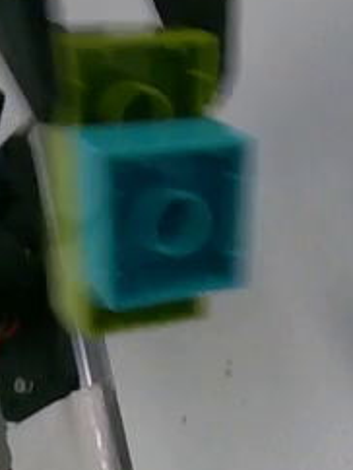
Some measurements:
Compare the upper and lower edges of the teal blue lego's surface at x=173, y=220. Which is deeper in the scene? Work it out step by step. Normal (right, down, forward): [0.30, 0.30, -0.91]
Result: lower
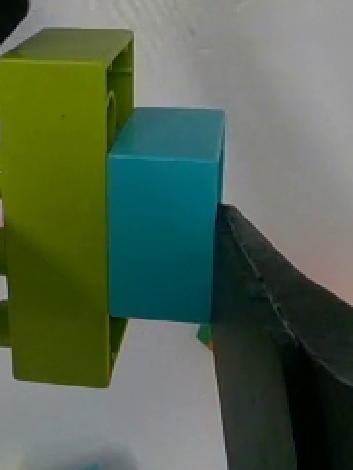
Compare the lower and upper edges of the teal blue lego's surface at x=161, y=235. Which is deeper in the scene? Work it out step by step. Normal (right, down, forward): [-0.08, 0.37, -0.93]
Result: lower
